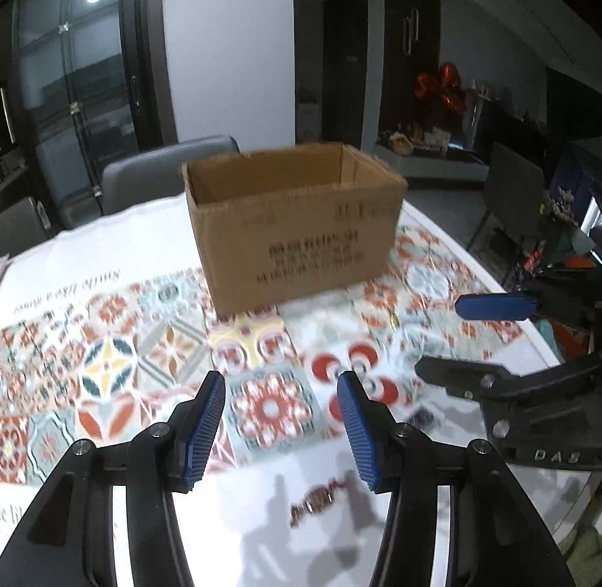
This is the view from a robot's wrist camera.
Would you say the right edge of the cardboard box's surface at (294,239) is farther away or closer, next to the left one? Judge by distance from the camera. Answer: farther away
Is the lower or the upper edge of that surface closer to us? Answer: the upper edge
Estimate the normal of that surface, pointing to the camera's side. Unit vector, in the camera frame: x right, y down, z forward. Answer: x=0.36, y=0.70, z=-0.62
